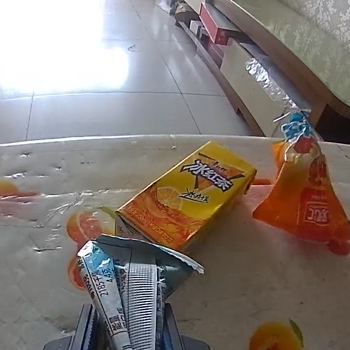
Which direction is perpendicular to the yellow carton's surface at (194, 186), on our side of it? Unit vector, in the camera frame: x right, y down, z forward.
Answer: [0.16, -0.68, -0.71]
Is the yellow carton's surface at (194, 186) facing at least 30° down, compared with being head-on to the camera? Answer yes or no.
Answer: No.
